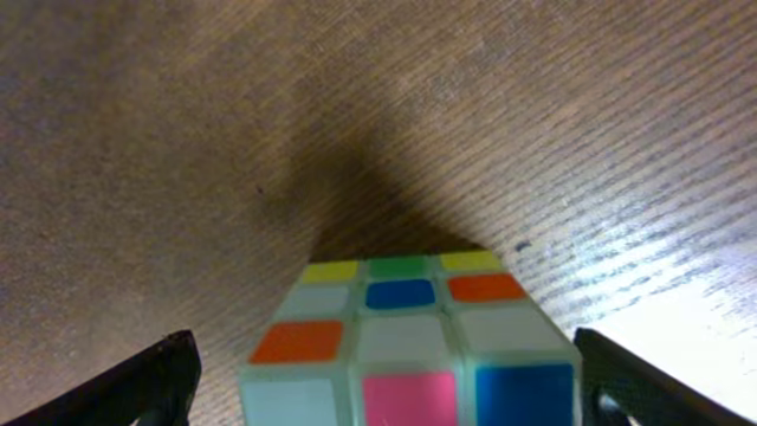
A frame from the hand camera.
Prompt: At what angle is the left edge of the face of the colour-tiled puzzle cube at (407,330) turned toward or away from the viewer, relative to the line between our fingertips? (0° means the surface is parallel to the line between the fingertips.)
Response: 5 degrees away

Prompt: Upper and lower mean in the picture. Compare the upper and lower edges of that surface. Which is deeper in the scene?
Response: Upper

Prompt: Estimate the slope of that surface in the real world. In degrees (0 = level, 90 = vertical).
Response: 90 degrees

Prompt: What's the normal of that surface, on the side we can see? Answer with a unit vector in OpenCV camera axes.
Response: [-0.08, -0.97, -0.21]

